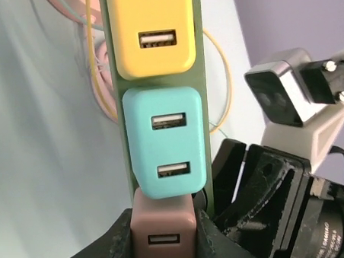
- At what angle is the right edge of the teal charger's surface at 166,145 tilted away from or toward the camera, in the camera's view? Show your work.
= Normal (right, down, forward): (0.12, 0.17, -0.98)
Result: Away by 6 degrees
